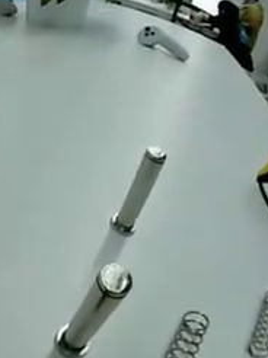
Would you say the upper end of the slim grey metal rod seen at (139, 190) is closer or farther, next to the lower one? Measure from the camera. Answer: closer
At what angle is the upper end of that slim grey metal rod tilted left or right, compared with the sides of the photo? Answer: 25° right
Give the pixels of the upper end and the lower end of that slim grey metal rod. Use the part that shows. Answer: (158, 148) and (119, 232)
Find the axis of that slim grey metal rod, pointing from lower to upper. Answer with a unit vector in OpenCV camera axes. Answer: x=0.34, y=-0.75, z=-0.57
